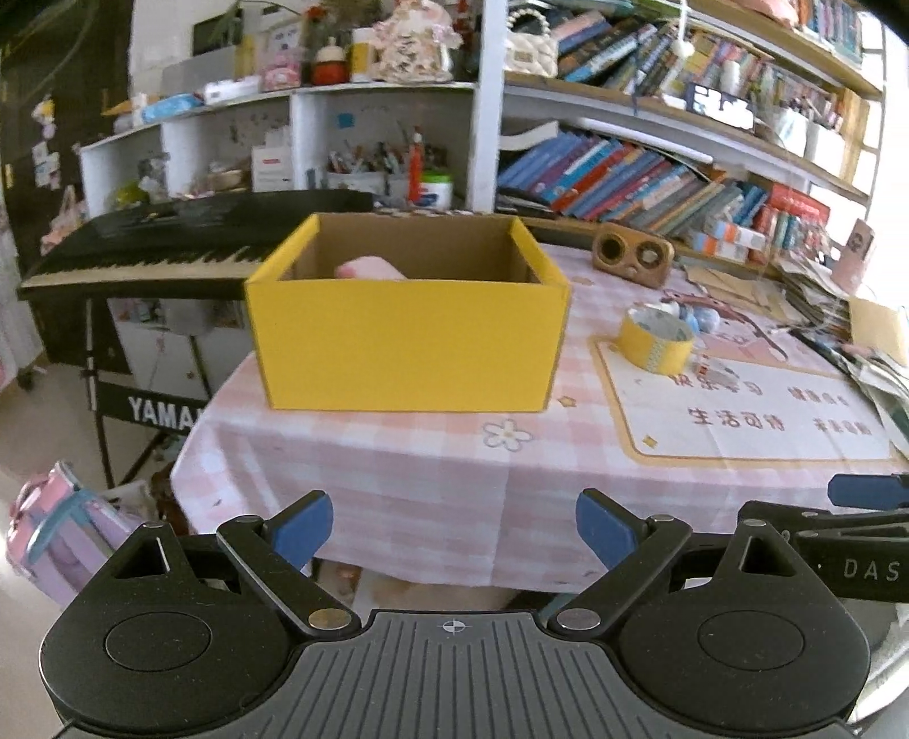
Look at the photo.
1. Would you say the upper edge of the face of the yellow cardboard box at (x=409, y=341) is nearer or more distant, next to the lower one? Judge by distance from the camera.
Nearer.
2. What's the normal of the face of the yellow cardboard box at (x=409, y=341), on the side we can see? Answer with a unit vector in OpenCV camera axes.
[0.07, 0.56, -0.82]
